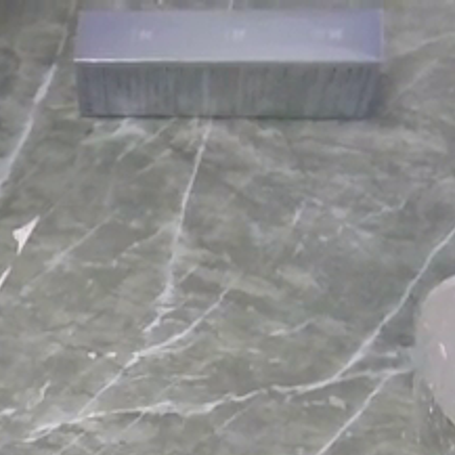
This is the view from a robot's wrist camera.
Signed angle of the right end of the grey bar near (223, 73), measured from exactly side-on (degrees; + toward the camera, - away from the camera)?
0

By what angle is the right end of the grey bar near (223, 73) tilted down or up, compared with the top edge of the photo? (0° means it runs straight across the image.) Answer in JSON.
{"direction": "up", "degrees": 1}

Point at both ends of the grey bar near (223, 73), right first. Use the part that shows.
(381, 71) and (74, 76)

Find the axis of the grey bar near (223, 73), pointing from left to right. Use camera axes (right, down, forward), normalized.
[1.00, 0.04, 0.02]

